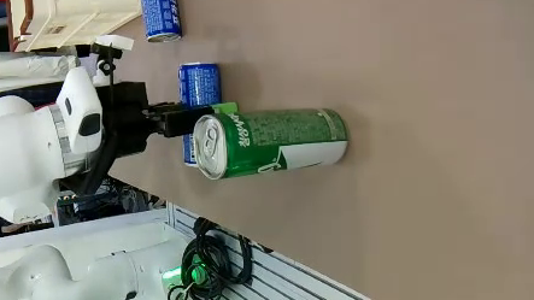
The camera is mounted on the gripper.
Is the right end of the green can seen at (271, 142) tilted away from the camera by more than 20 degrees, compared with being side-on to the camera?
yes
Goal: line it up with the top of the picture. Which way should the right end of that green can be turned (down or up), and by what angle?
turn it 7 degrees down
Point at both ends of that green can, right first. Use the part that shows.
(347, 134) and (195, 152)
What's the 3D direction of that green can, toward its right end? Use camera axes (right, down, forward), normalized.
x=0.84, y=-0.12, z=0.54
